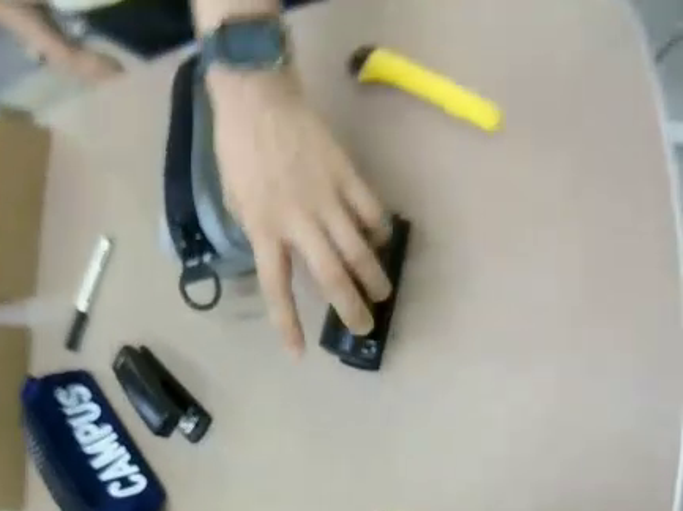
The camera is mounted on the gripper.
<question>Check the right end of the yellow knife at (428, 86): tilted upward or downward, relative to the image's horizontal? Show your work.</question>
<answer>Ends: right (503, 122); left (351, 54)
Result: Down.</answer>
